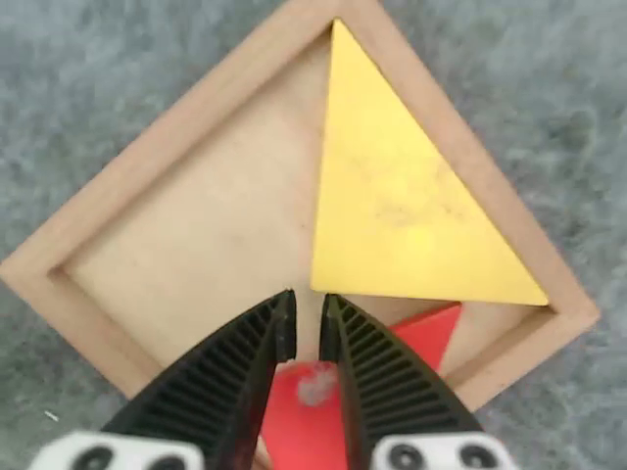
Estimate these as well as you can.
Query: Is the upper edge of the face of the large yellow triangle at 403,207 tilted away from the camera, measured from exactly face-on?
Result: No.
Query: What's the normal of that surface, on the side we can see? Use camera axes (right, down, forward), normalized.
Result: [0.01, 0.23, -0.97]
